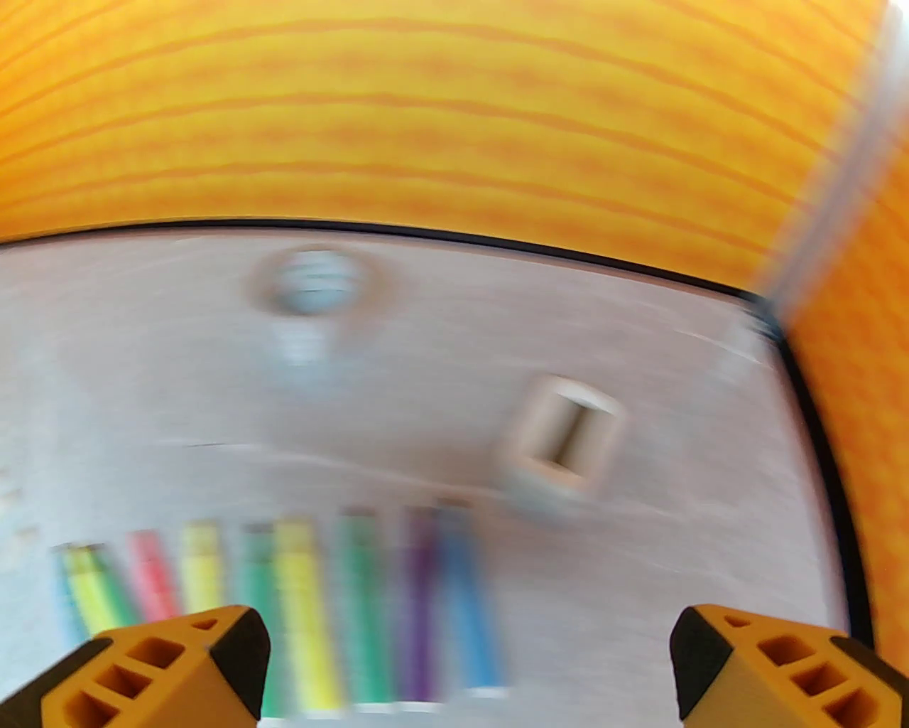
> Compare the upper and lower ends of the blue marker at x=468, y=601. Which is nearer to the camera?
The lower end
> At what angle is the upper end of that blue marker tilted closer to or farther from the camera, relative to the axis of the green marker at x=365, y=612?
Closer to the camera by 2°
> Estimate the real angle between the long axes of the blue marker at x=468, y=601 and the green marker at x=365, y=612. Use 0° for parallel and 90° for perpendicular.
2°
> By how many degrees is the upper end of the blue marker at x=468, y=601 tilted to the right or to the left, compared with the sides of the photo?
To the left by 10°
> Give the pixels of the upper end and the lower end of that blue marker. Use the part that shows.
x=450, y=500 and x=486, y=699
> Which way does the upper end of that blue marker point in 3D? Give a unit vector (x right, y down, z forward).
[-0.15, -0.72, 0.67]
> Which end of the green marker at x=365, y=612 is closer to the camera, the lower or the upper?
The lower end
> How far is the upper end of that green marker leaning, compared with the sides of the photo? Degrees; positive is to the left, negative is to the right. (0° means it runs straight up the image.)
4
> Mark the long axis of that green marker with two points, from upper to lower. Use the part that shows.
x=360, y=509 and x=374, y=712
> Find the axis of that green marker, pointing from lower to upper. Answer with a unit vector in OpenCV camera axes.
[-0.13, -0.71, 0.70]
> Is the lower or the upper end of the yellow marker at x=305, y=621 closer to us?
The lower end
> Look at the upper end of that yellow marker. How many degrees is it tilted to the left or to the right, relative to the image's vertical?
To the left by 10°
